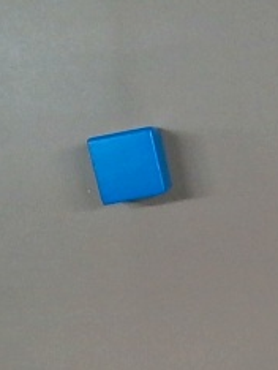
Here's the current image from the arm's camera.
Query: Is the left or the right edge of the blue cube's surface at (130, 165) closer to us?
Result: The right edge
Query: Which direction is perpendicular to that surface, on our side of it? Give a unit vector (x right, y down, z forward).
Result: x=-0.20, y=0.09, z=-0.98
